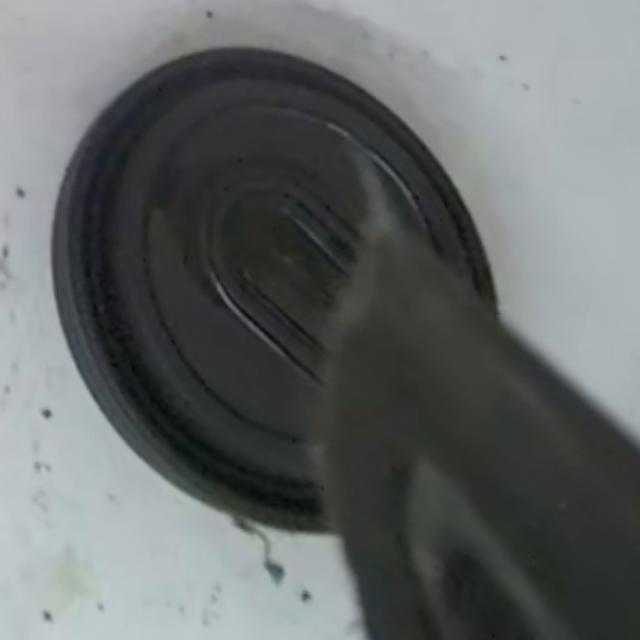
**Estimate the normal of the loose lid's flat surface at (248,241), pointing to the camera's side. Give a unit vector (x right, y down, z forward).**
[0.25, -0.10, -0.96]

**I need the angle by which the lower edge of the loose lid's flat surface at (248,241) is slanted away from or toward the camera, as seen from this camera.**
8 degrees toward

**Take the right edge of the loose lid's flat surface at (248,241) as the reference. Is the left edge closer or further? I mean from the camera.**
closer

